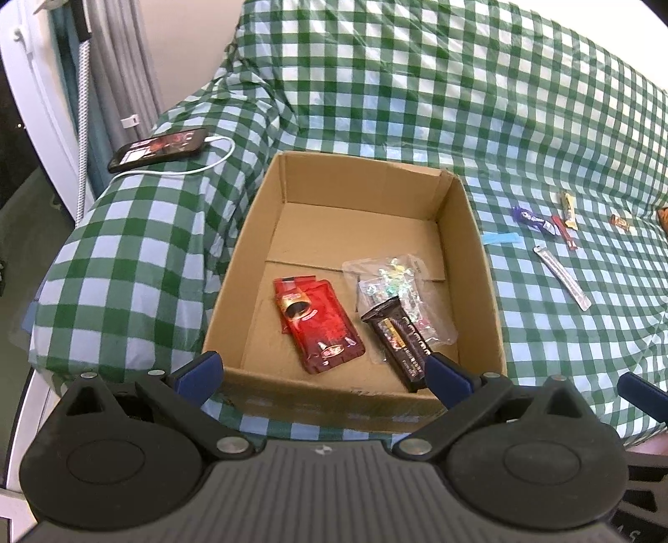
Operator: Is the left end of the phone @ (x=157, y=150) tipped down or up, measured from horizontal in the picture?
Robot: Down
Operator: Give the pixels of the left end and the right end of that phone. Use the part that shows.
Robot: (x=107, y=165) and (x=209, y=138)
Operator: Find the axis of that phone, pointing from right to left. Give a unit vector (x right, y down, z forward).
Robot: [-0.97, 0.16, -0.20]
